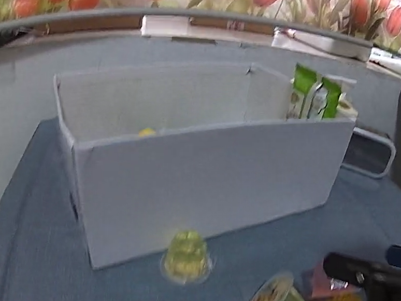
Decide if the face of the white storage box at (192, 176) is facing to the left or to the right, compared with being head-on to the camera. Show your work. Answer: Normal (right, down, forward): [0.44, 0.47, -0.76]
Result: Right
